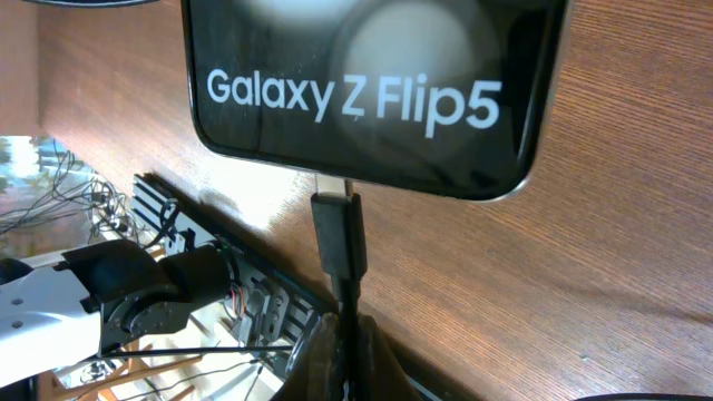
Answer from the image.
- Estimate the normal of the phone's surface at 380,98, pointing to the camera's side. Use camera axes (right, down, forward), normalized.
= [-0.45, 0.23, -0.86]
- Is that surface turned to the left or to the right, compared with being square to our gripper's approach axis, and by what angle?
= 27 degrees to the left
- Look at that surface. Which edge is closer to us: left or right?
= the right edge
